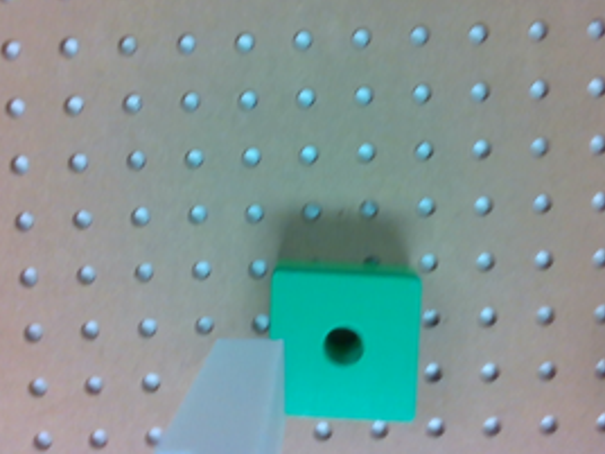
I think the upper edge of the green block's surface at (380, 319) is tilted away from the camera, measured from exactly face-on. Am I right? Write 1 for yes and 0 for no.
0
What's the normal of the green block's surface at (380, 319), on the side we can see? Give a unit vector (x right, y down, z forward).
x=-0.03, y=0.15, z=-0.99
